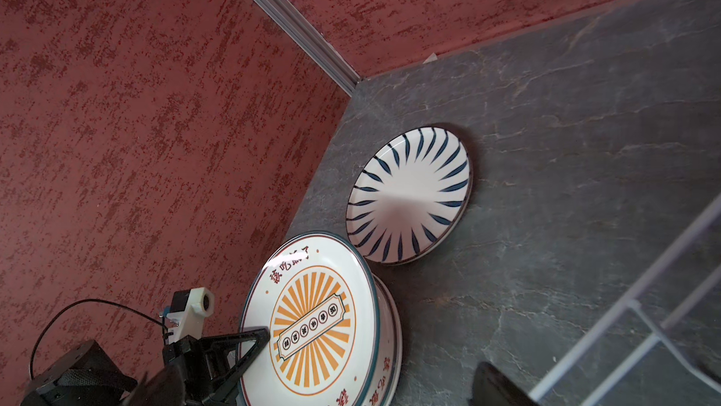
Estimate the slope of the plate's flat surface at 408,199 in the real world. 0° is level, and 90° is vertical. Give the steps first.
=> Normal (right, down, forward): (-0.65, -0.45, -0.61)
Up: (-0.65, -0.44, -0.62)
Result: 1°
